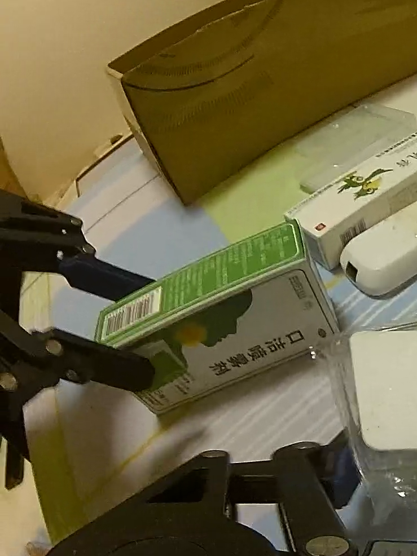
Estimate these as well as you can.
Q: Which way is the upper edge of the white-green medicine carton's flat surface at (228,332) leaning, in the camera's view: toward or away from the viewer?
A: Toward
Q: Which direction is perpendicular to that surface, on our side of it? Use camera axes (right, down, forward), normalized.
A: (-0.01, 0.62, -0.79)
